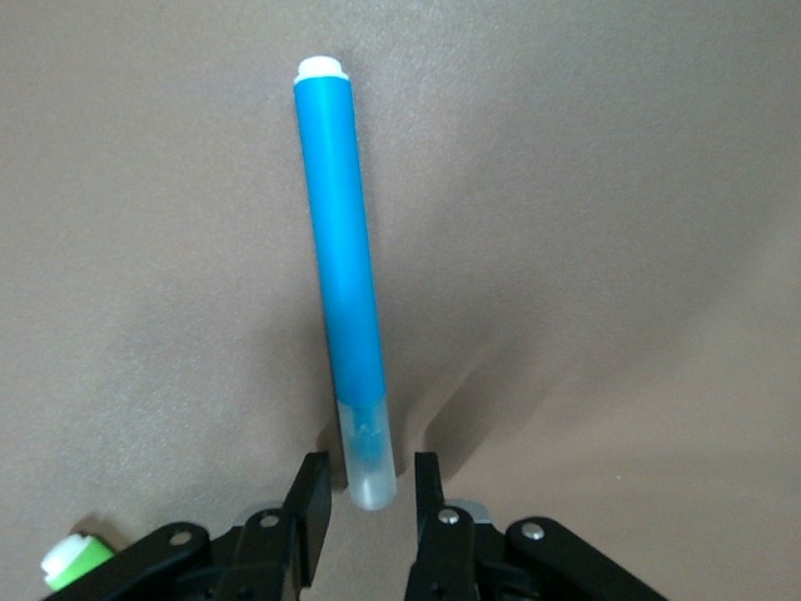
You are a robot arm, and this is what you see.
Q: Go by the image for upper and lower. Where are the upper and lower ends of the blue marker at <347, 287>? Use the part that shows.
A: <317, 56> and <376, 509>
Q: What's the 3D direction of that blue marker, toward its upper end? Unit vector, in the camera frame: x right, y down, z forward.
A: [-0.11, -0.97, -0.21]
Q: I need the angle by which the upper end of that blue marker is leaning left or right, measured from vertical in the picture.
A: 7 degrees left.
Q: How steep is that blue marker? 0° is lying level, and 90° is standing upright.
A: 1 degree.
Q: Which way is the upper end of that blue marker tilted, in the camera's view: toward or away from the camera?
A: Toward.
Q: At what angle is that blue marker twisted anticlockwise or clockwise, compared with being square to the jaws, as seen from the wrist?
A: 5 degrees anticlockwise.
